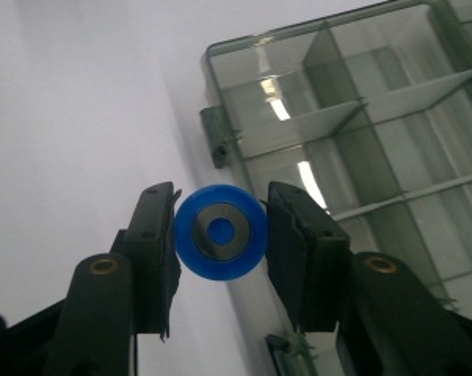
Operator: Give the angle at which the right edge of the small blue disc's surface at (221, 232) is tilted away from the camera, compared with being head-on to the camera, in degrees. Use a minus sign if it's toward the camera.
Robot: 5
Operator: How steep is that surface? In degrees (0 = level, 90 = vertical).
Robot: 14 degrees
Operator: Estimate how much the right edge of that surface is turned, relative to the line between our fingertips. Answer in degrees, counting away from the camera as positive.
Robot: -1
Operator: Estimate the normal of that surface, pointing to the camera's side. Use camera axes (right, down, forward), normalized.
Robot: [0.12, 0.01, -0.99]
